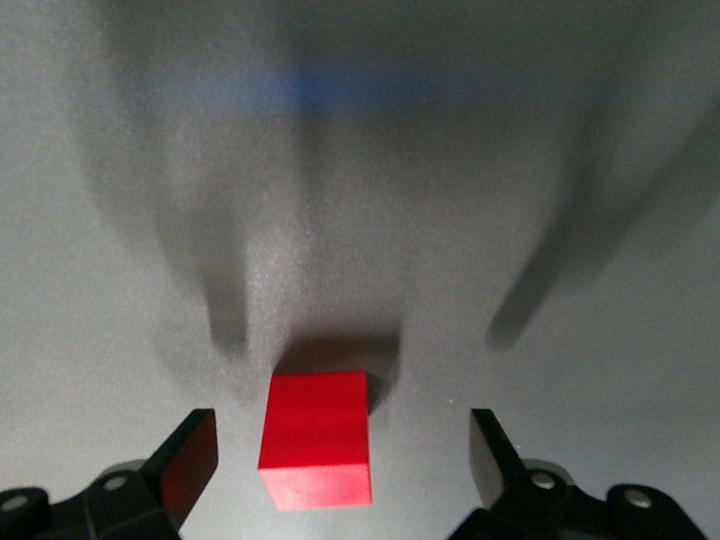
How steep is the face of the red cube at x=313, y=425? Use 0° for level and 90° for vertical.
89°
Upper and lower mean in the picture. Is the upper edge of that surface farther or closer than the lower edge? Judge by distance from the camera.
farther
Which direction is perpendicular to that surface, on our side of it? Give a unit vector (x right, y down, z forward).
(-0.05, -0.76, -0.65)
